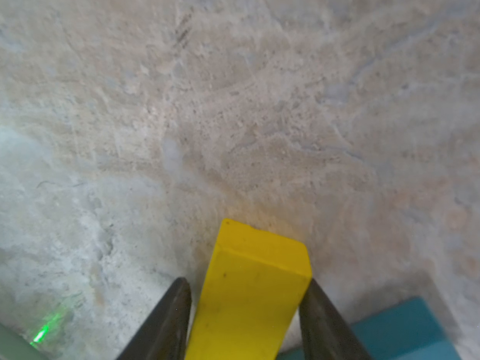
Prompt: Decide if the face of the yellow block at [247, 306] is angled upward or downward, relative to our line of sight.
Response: Down

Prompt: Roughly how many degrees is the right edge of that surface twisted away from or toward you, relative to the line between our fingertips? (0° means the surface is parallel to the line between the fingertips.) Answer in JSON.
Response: {"direction": "toward", "degrees": 2}

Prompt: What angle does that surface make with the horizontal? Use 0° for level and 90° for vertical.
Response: 3°

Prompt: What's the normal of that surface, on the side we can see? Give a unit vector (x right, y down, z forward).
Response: (-0.06, 0.42, -0.91)

